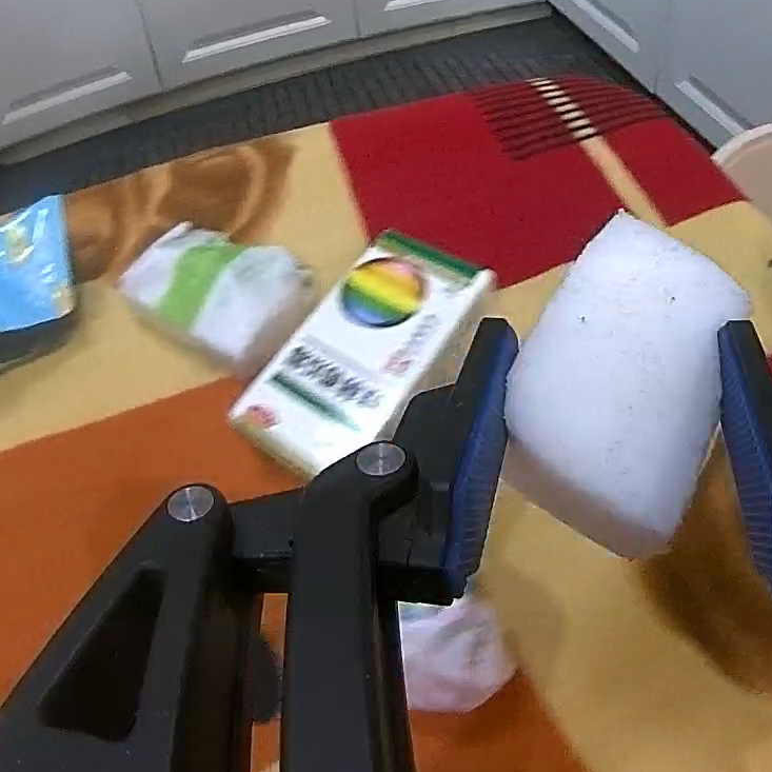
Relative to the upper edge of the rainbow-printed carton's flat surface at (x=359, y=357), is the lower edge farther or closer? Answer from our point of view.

closer

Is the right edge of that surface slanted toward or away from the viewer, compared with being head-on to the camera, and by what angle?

toward the viewer by 13 degrees

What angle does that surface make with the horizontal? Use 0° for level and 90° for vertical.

1 degree

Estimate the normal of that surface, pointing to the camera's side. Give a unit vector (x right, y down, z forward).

[-0.17, -0.50, -0.85]

